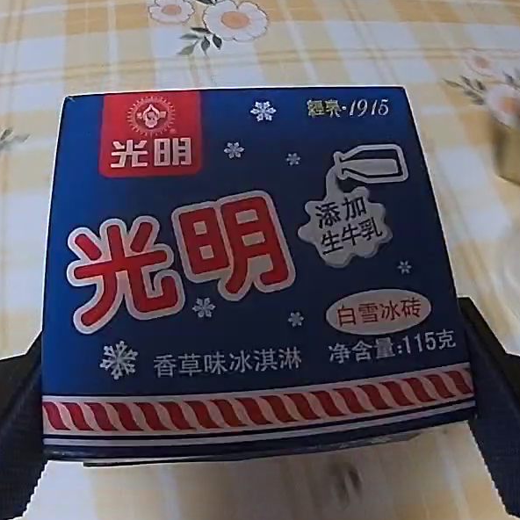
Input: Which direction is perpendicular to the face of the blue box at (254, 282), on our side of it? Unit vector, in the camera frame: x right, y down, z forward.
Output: (0.11, -0.42, -0.90)
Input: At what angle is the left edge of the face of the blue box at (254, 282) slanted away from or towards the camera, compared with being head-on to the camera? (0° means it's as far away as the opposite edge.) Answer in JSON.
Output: {"direction": "towards", "degrees": 6}
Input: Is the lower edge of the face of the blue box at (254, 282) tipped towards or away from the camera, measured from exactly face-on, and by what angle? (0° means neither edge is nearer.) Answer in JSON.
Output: {"direction": "towards", "degrees": 22}
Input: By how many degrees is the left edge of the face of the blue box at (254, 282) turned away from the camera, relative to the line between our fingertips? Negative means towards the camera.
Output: -6
